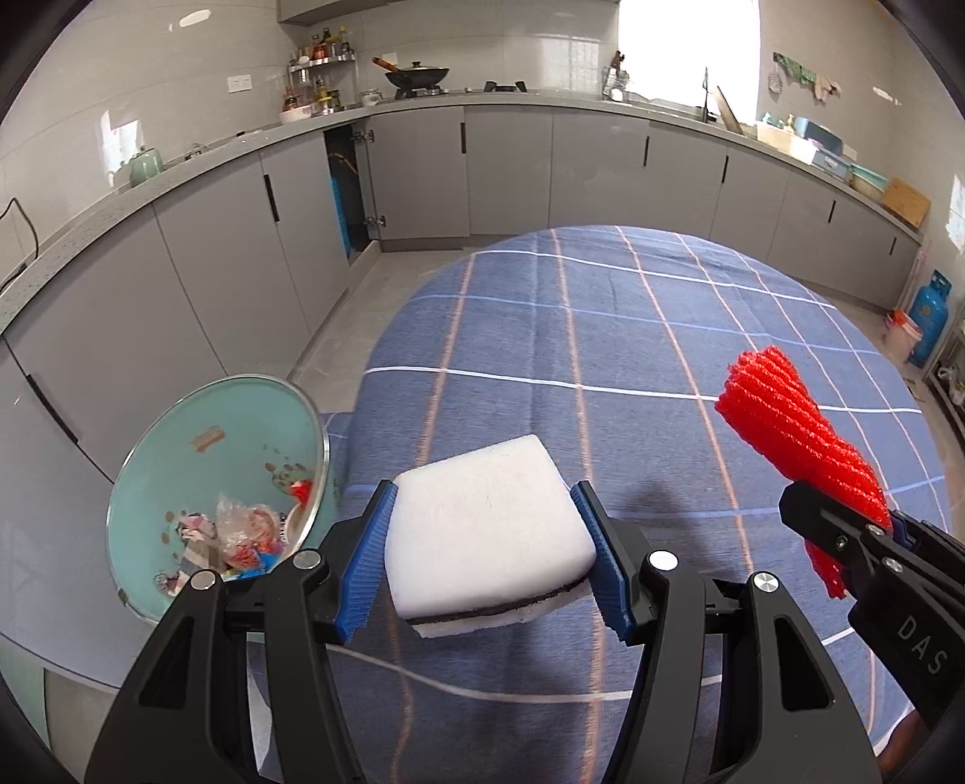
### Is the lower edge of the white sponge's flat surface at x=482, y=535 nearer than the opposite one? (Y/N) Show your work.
Normal (right, down, forward): x=-0.12, y=-0.81, z=-0.57
Result: Y

